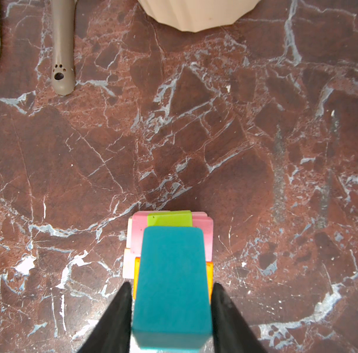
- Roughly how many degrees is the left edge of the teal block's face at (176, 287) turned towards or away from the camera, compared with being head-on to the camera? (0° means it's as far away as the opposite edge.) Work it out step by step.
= Normal (right, down, forward): [0.05, -0.73, -0.68]
Result: 3° towards
